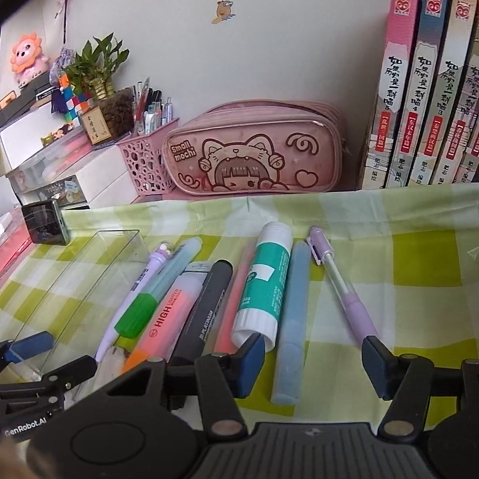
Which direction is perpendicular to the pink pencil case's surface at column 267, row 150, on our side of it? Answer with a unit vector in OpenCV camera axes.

(-0.30, 0.58, -0.76)

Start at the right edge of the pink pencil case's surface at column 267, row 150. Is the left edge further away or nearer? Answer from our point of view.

Further away.

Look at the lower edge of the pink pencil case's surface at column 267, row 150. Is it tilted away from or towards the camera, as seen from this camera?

Away.

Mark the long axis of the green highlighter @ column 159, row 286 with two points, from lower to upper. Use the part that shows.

column 123, row 338 and column 198, row 236

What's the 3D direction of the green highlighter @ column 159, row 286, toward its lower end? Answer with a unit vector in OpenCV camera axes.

(-0.47, 0.64, -0.61)

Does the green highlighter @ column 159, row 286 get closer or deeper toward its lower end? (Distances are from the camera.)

Closer.

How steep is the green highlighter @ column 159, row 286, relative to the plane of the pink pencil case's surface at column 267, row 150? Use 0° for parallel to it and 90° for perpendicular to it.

76 degrees.

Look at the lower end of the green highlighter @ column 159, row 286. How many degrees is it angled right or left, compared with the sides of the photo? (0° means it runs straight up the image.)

Left by 37 degrees.

